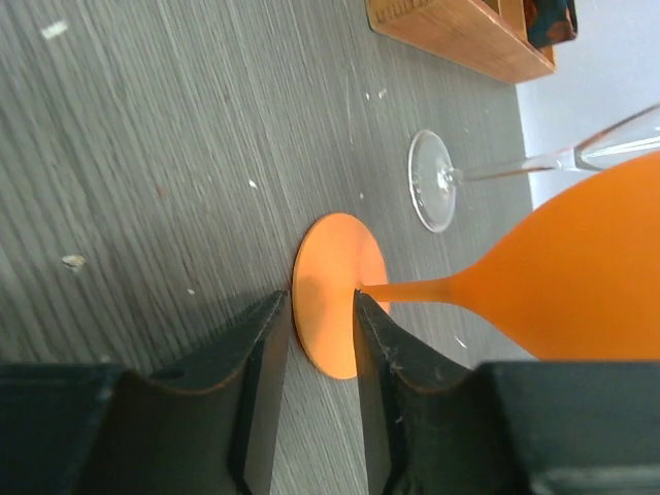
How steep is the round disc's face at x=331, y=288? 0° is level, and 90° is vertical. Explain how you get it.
Normal (right, down, forward): x=0.77, y=-0.08, z=-0.64
Up: x=0.80, y=-0.05, z=-0.60
Result: 3 degrees
